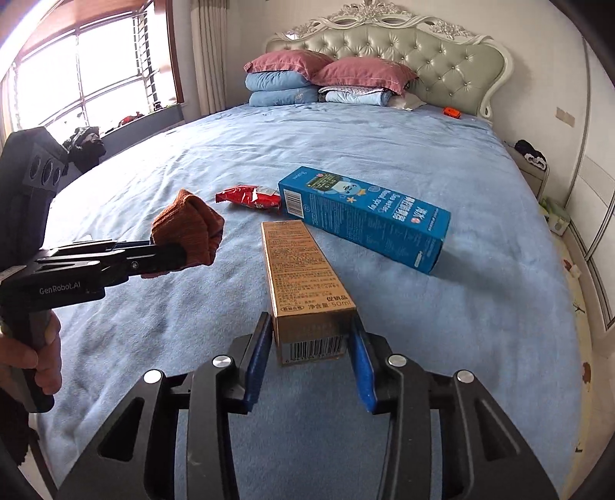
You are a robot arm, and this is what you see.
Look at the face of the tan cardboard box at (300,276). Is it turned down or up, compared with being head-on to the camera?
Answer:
Up.
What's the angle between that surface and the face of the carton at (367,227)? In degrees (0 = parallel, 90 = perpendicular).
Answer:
77 degrees.
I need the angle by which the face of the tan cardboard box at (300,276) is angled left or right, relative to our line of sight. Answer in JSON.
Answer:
{"direction": "left", "degrees": 2}
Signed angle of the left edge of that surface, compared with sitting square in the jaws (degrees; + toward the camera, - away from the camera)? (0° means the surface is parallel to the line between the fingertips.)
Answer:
-1
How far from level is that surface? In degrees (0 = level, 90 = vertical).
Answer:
14 degrees.
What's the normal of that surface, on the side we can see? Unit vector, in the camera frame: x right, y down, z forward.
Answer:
(0.00, -0.89, -0.46)
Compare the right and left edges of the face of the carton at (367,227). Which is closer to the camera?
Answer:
The right edge.
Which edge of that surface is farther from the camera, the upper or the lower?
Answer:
The lower edge.
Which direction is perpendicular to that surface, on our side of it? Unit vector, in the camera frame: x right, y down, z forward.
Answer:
(-0.60, 0.56, -0.58)
